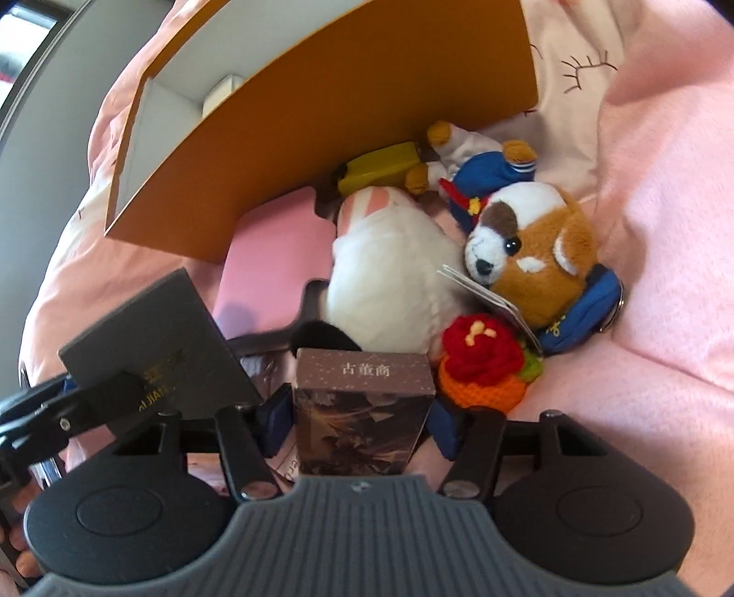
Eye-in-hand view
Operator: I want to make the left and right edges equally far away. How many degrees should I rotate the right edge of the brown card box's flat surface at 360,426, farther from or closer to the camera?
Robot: 0°.
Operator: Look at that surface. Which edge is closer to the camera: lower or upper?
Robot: Upper.
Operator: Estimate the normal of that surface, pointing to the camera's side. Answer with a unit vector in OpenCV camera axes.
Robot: [0.01, 0.44, -0.90]
